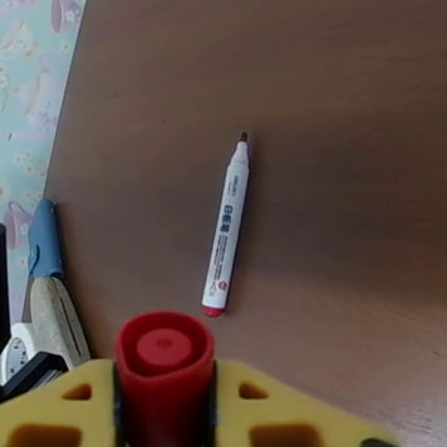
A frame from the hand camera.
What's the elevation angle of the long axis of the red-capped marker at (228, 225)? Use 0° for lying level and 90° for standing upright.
1 degree.

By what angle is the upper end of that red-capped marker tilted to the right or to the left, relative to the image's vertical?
Right by 10 degrees.

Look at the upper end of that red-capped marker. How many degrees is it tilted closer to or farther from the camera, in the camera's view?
Farther by 1 degree.

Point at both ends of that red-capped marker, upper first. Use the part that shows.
(244, 132) and (211, 317)

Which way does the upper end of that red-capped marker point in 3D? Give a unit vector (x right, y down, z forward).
x=0.17, y=-0.99, z=0.01

